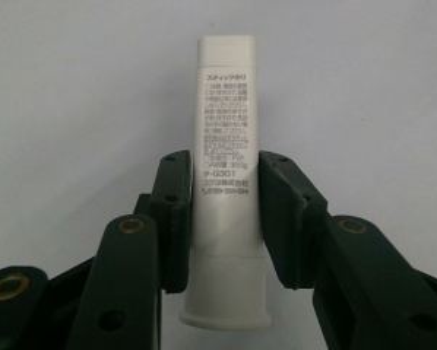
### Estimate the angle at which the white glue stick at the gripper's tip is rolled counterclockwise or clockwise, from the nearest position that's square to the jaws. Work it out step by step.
Ends: upper (223, 36); lower (230, 329)
Axis, lower to upper (right, down, forward): (-0.02, -0.98, 0.20)
Fingers: (-0.05, -0.30, 0.95)
Result: 1 deg counterclockwise

